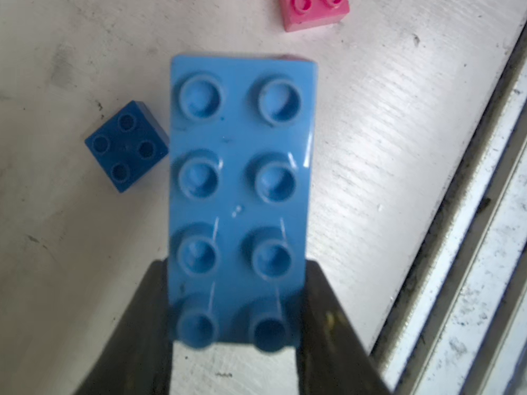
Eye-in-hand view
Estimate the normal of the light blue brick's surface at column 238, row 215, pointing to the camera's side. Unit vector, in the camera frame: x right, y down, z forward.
[0.10, 0.38, -0.92]

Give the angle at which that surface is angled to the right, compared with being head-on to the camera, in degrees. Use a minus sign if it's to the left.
2

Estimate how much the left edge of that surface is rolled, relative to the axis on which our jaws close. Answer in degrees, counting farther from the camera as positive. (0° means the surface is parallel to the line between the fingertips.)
-1

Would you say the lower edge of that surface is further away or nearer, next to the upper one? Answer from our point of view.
Further away.

